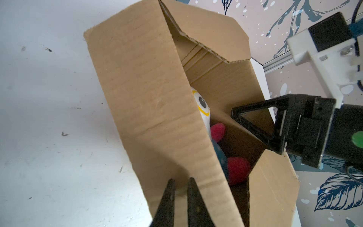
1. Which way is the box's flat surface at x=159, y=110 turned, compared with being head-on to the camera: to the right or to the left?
to the left
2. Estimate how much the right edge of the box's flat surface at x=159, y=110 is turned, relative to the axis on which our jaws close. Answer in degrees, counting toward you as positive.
8
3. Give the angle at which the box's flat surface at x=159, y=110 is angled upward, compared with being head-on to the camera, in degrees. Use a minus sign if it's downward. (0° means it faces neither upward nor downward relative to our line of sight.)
-2
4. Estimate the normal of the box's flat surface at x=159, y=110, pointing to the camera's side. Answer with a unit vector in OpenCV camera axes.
(-0.12, 0.06, -0.99)
